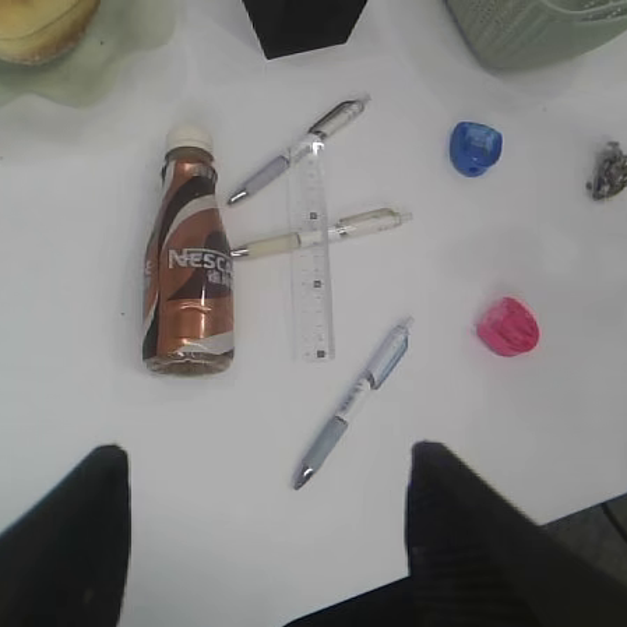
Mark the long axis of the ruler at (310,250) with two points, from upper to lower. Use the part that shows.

(304,136) and (316,361)

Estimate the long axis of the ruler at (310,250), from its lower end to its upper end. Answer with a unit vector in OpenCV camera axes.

x=-0.05, y=-0.97, z=0.24

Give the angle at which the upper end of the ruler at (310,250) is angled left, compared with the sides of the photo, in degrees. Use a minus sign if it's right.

3

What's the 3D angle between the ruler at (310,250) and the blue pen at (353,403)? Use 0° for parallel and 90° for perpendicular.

40 degrees.

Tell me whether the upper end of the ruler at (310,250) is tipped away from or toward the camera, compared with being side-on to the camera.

Away.

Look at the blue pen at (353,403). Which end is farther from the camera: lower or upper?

Upper.

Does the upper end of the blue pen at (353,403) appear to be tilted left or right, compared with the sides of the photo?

Right.

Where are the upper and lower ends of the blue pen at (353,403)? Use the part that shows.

(413,320) and (294,487)

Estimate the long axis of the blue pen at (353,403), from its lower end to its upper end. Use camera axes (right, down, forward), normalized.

x=0.57, y=-0.72, z=0.40

